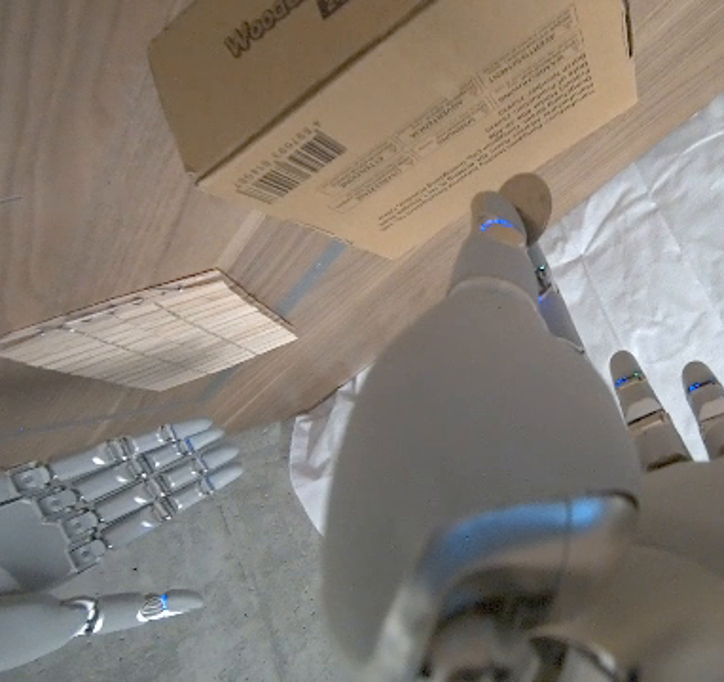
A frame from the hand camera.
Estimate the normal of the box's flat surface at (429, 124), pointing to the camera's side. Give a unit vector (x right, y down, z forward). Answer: [0.32, 0.90, -0.29]
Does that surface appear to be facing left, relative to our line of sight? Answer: No
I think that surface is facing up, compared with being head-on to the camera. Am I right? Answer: No
